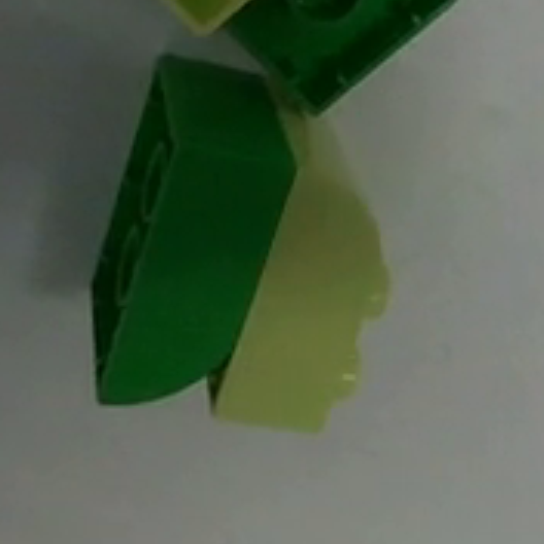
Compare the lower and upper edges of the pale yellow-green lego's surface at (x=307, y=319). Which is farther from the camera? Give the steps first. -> Normal (right, down, forward): (0.22, 0.56, -0.80)
Result: Lower.
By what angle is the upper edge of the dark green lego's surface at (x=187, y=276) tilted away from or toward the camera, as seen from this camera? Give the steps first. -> Normal (right, down, forward): (0.13, 0.56, -0.82)
Result: 34 degrees toward.
